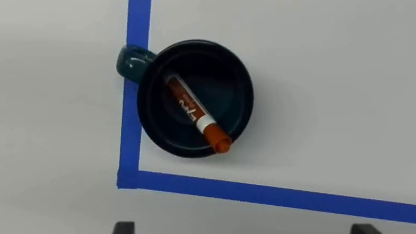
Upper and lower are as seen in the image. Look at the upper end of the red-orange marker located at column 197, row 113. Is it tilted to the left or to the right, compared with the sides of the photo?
Left.
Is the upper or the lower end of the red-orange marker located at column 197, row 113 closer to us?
Lower.
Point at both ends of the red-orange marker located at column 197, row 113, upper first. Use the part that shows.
column 167, row 74 and column 227, row 151
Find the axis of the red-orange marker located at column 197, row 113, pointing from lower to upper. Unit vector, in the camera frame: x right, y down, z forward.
[-0.49, -0.61, 0.62]
